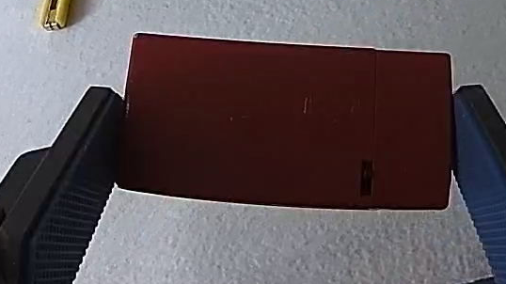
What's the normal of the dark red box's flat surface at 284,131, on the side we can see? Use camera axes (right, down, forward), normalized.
(-0.07, -0.11, -0.99)

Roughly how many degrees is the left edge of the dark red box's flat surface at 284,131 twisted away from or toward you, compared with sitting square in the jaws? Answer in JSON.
{"direction": "away", "degrees": 1}

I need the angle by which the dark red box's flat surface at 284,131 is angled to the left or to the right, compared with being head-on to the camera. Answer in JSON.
{"direction": "left", "degrees": 1}

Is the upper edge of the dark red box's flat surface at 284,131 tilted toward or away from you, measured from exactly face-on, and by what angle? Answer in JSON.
{"direction": "away", "degrees": 7}

